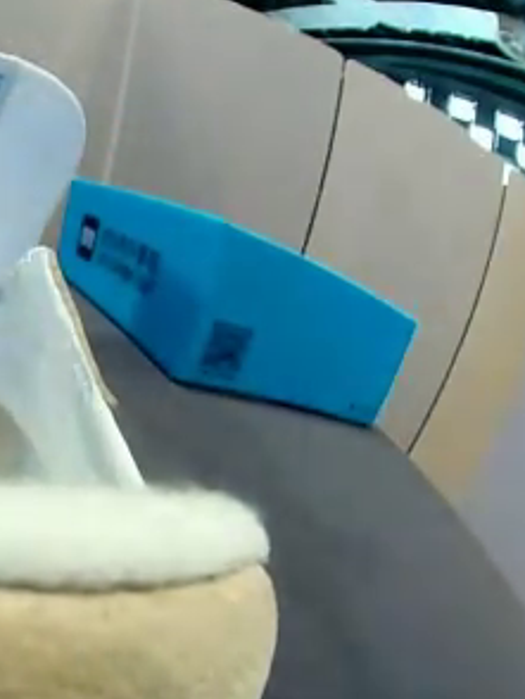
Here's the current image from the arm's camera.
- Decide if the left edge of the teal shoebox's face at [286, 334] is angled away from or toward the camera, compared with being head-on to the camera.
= toward the camera
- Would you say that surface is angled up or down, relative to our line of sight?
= down
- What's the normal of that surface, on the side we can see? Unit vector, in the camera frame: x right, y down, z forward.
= [0.57, 0.41, -0.71]
